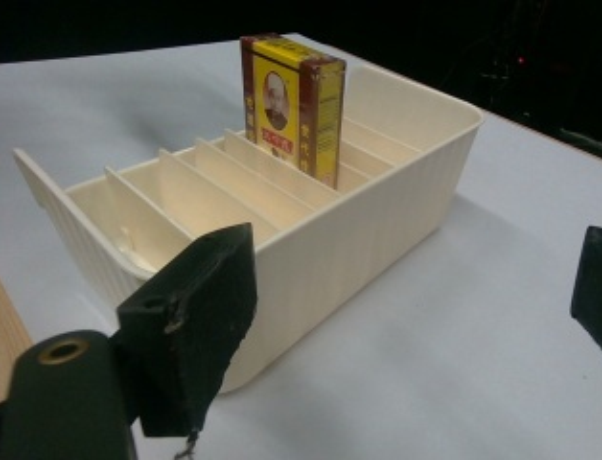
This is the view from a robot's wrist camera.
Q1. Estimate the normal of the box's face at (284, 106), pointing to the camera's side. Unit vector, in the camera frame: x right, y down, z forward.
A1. [-0.71, 0.41, -0.58]

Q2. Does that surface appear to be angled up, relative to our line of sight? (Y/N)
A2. N

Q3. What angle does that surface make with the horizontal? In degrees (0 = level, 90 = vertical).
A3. 88°.

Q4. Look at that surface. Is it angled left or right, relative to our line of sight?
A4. Left.

